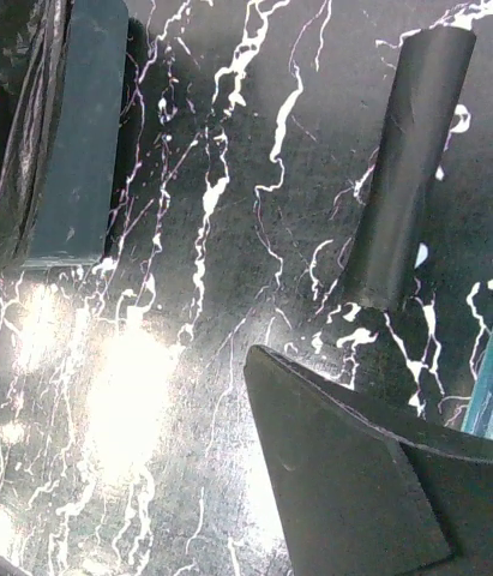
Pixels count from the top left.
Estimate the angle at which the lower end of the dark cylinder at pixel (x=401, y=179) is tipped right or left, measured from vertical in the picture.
15° left
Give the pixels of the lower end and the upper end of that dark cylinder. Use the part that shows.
(x=368, y=307) and (x=441, y=27)
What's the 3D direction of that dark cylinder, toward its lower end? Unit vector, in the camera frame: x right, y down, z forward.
(-0.23, 0.97, -0.01)
